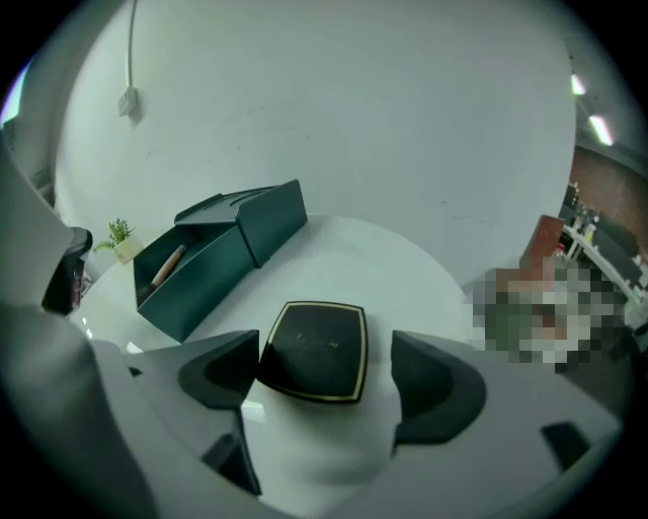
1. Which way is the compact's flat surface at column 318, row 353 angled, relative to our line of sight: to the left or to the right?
Left.
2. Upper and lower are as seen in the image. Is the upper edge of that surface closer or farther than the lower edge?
Farther.
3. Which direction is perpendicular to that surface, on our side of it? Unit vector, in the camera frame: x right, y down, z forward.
[-0.12, -0.78, -0.62]
